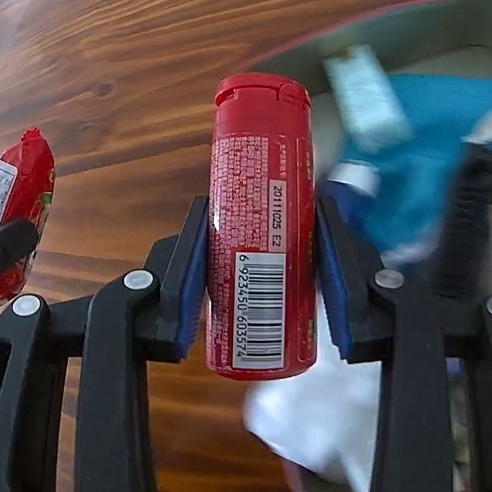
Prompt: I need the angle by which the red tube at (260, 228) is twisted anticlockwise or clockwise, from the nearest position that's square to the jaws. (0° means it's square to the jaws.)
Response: Anticlockwise by 2 deg

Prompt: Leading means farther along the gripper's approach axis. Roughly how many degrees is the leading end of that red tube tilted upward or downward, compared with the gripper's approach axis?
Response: Up by 51 deg

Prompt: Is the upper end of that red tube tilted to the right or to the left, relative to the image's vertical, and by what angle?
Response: Left by 2 deg

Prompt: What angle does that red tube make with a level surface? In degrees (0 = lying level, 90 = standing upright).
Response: 6 deg

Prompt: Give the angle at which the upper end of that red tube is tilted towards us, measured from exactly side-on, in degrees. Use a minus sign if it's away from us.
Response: -7

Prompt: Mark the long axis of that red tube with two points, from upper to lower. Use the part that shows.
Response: (256, 73) and (265, 380)

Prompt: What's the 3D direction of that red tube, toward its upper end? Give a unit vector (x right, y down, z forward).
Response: (-0.02, -1.00, 0.06)

